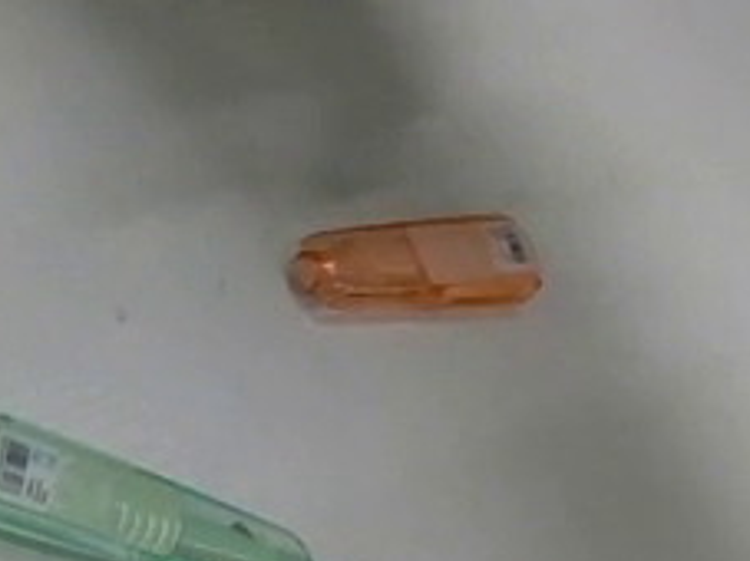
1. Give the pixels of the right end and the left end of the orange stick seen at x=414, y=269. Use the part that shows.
x=540, y=263 and x=288, y=275
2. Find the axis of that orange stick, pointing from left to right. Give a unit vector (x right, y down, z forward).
[0.84, -0.06, 0.54]
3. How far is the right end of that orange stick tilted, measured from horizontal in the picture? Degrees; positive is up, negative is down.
3
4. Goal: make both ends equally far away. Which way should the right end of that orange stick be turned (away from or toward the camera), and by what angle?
turn it toward the camera by 35°
